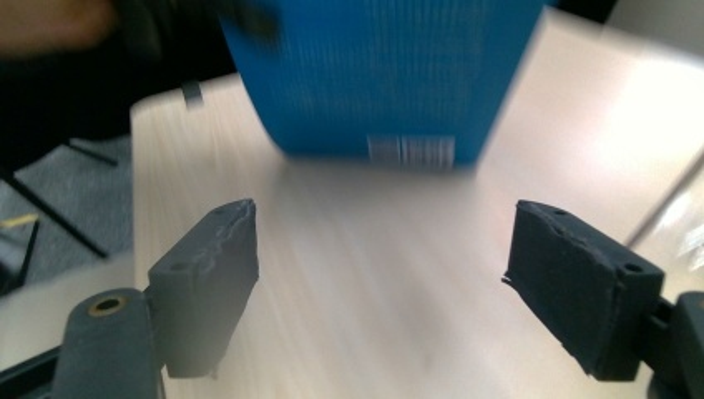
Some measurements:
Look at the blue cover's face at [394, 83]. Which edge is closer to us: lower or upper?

upper

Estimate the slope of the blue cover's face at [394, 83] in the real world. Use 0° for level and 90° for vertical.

78°

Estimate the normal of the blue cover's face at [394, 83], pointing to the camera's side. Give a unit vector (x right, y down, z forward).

x=-0.12, y=0.84, z=-0.53

